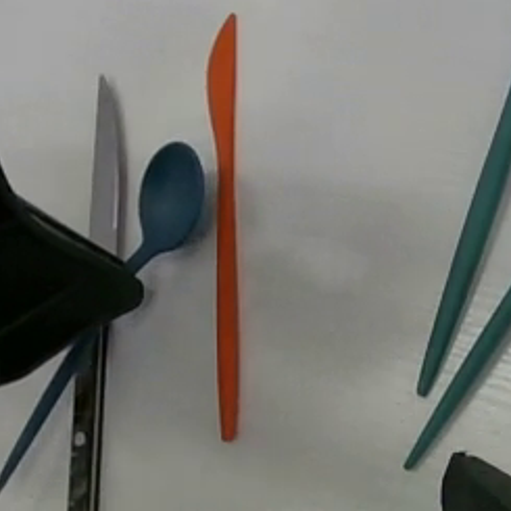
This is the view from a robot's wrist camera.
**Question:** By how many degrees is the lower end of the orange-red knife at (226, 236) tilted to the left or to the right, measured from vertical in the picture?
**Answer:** Right by 1°

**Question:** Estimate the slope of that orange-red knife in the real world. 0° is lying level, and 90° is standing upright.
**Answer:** 1°

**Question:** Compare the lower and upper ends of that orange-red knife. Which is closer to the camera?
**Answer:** Lower

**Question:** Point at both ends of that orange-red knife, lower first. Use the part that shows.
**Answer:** (230, 441) and (222, 15)

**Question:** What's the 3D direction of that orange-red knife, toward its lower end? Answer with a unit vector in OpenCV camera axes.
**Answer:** x=0.03, y=0.92, z=-0.39

